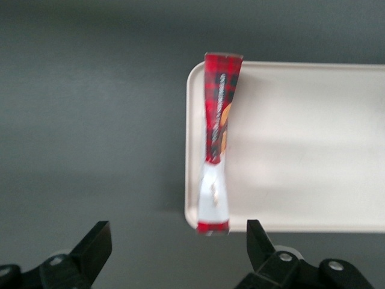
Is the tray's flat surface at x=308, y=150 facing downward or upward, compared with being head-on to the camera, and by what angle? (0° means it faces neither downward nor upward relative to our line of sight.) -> Down by 11°
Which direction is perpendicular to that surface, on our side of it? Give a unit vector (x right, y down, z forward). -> x=0.01, y=0.15, z=-0.99
